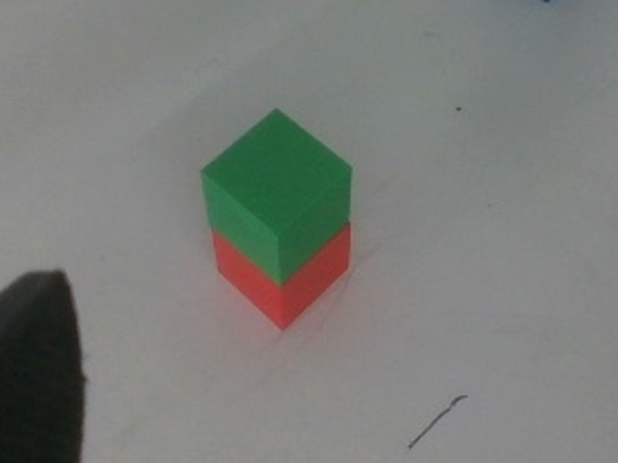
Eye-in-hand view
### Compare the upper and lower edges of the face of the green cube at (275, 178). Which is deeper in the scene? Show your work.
Normal (right, down, forward): x=0.02, y=-0.37, z=-0.93
Result: the upper edge

